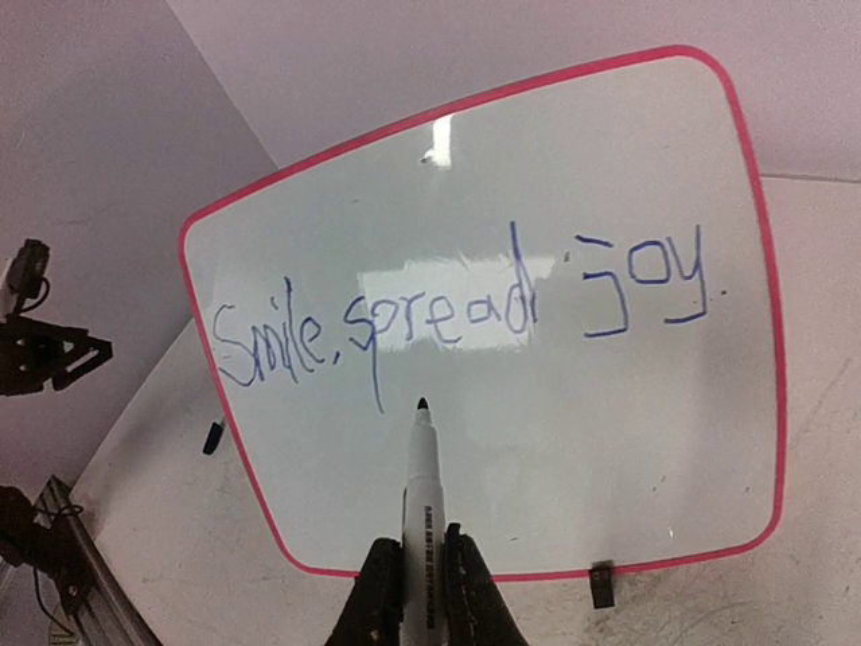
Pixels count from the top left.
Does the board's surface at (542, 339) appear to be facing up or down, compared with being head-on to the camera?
Down

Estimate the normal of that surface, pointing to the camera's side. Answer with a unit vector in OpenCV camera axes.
[-0.29, 0.30, -0.91]

